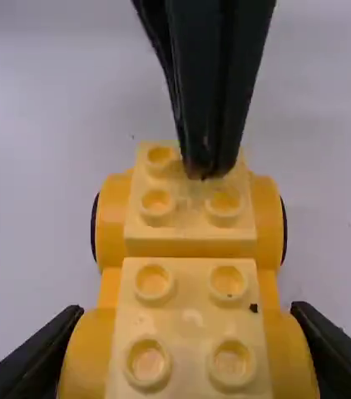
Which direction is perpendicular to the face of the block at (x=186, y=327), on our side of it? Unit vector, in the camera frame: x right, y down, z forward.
(-0.02, -0.60, -0.80)
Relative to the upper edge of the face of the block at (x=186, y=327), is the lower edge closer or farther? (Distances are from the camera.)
closer
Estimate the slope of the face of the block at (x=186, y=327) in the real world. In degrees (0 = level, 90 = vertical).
1 degree
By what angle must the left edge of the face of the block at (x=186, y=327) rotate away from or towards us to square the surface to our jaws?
turn it 1 degree away from us
